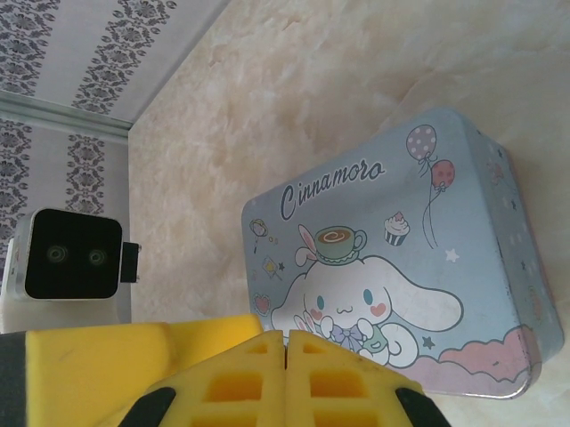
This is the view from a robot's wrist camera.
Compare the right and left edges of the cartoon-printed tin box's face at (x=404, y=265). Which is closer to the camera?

The right edge.

